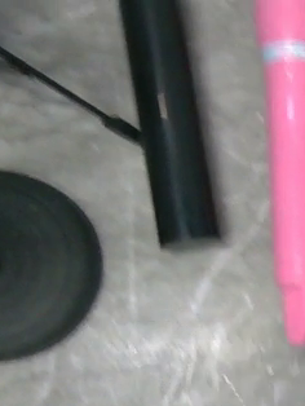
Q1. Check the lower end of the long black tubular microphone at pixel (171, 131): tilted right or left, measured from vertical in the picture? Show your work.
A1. Ends: lower (193, 246); upper (146, 0)
Result: Right.

